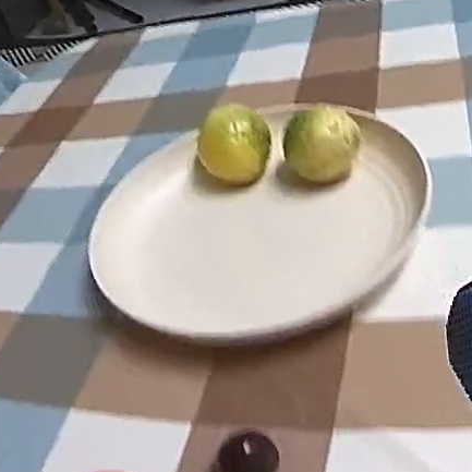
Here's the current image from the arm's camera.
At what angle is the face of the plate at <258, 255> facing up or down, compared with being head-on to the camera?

47 deg up

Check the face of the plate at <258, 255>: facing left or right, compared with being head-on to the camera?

left

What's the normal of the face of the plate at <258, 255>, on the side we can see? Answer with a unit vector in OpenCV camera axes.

[-0.25, -0.74, -0.63]

